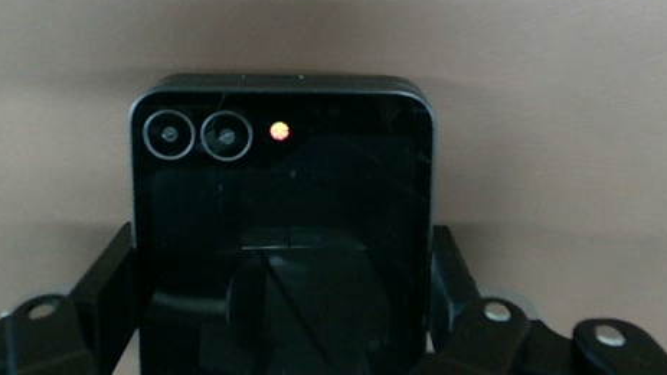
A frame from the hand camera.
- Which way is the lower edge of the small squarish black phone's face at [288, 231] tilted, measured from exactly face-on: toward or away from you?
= away
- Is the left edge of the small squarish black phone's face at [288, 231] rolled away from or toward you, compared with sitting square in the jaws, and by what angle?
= 1 degree toward
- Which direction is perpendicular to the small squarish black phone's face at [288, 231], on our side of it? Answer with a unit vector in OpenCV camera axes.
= [0.03, 0.34, -0.94]
